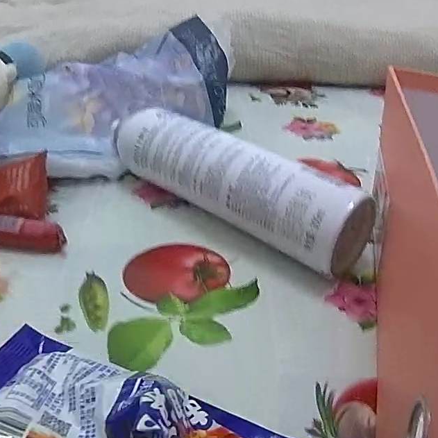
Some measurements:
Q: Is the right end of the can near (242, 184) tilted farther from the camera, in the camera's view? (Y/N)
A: N
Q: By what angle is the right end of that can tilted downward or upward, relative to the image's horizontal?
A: down by 28 degrees
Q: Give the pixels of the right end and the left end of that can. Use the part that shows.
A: (363, 253) and (117, 123)
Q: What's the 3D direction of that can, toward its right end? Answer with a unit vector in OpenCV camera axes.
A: x=0.71, y=0.43, z=-0.56
